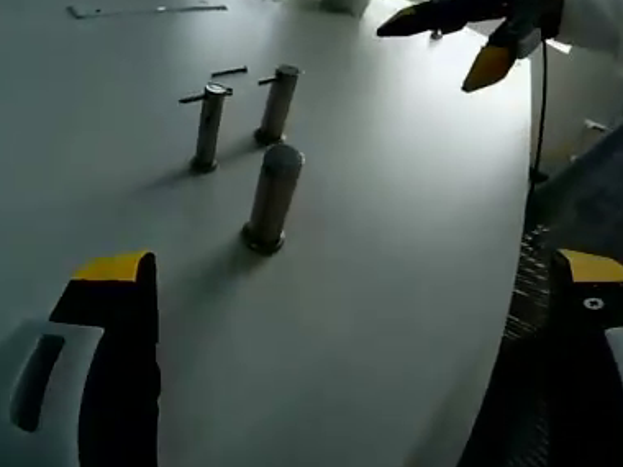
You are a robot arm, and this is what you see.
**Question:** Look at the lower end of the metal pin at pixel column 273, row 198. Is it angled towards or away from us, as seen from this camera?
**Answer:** away from us

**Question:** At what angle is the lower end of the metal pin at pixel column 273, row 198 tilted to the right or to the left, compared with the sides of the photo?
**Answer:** 15 degrees to the left

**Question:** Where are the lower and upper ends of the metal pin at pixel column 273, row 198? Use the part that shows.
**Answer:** column 259, row 252 and column 287, row 145

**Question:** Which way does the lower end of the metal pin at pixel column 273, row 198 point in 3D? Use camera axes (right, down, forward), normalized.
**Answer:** [-0.25, 0.67, 0.70]

